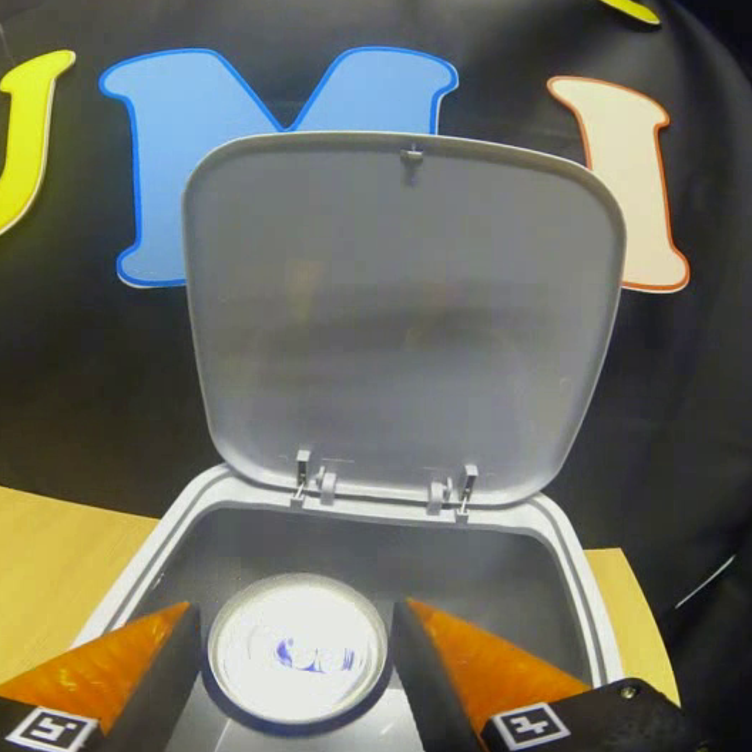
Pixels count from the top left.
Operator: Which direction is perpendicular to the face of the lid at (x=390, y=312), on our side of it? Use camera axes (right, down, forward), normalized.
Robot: (-0.03, 0.46, -0.89)
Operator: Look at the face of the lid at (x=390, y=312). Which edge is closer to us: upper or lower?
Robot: The upper edge.
